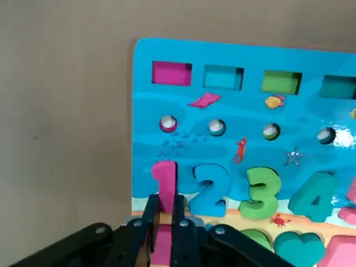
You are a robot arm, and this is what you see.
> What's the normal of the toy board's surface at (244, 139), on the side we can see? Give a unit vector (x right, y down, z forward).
x=-0.03, y=0.25, z=-0.97
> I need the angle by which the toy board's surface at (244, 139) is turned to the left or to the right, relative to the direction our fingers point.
Left by 1°
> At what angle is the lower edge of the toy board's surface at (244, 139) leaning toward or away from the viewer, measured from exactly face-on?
Away by 17°
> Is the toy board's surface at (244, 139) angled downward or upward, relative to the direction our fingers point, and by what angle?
Down by 8°
